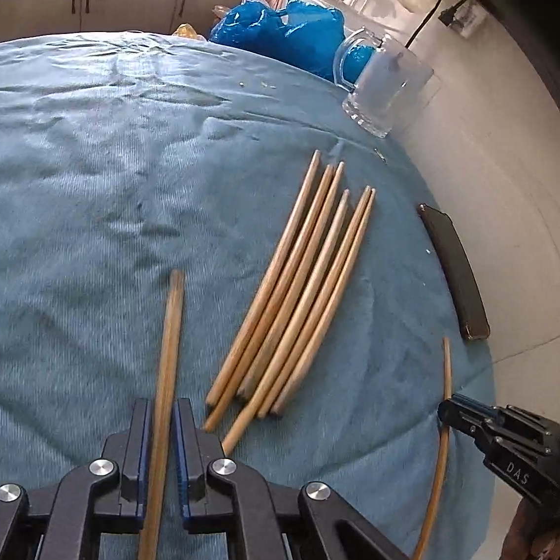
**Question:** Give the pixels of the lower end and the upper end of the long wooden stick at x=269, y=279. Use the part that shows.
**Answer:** x=208, y=405 and x=319, y=151

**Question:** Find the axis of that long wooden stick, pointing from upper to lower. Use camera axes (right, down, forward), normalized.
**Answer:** x=-0.31, y=0.72, z=-0.62

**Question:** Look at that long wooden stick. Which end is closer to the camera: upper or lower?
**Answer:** Lower

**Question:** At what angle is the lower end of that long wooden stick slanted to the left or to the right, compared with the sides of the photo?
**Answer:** Left by 24°

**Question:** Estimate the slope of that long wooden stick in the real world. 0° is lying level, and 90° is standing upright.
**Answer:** 0°

